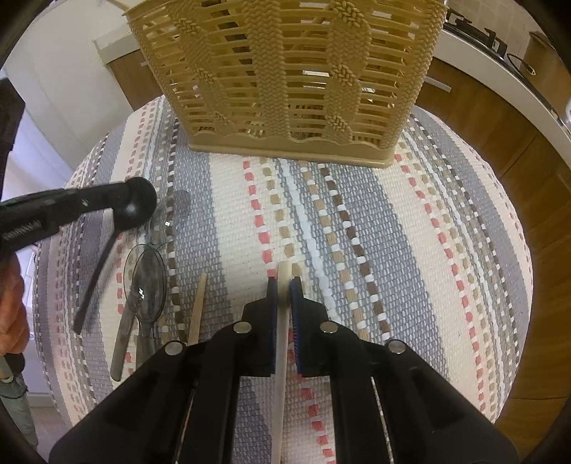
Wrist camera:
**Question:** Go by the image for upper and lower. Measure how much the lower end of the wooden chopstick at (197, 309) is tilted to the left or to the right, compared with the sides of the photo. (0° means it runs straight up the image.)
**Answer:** 9 degrees left

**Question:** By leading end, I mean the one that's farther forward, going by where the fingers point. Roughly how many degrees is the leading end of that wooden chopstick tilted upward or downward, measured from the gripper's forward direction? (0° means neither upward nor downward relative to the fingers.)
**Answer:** 53 degrees up

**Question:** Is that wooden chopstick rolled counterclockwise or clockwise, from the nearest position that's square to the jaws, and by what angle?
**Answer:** 8 degrees CW

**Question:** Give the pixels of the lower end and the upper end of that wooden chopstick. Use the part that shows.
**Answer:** (193, 345) and (204, 272)

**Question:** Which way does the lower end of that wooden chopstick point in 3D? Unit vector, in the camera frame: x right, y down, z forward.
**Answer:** (-0.11, 0.92, -0.38)

